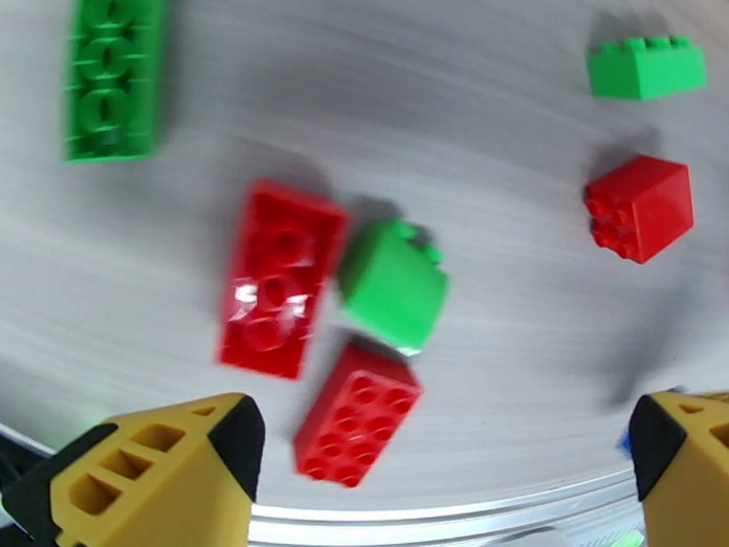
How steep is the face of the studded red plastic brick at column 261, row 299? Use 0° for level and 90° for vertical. 3°.
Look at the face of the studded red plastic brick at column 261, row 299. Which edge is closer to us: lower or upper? The upper edge.
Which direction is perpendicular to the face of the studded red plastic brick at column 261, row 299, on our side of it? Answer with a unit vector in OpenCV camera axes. [0.25, 0.34, -0.91]
